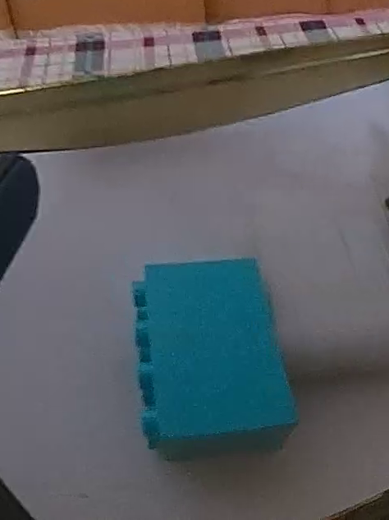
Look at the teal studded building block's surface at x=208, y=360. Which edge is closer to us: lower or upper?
lower
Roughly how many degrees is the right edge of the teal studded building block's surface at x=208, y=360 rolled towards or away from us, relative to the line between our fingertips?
3° away
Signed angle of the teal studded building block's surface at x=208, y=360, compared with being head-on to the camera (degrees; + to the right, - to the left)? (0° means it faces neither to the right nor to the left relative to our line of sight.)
1
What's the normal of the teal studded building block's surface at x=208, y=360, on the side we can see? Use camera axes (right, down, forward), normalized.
x=0.00, y=-0.58, z=-0.81
